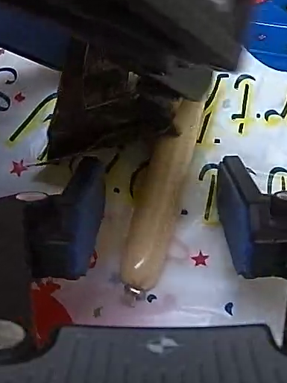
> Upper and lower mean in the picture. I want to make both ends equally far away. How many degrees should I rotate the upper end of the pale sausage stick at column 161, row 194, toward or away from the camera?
Turn it 22 degrees toward the camera.
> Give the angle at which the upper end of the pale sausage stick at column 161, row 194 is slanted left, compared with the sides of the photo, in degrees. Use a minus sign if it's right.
-18
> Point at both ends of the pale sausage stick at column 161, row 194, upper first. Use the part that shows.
column 191, row 97 and column 130, row 289
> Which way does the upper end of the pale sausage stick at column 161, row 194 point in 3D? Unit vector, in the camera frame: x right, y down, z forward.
x=0.29, y=-0.89, z=0.36
